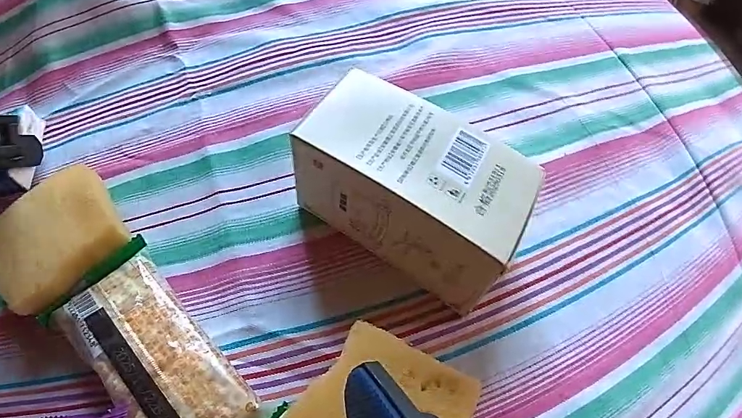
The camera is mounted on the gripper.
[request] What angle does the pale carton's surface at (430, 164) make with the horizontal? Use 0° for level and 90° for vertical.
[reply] 2 deg
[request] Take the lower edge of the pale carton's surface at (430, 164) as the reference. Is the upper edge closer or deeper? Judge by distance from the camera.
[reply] Deeper
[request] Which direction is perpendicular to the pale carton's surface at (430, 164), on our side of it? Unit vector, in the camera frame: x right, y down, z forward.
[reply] [0.08, -0.51, -0.86]
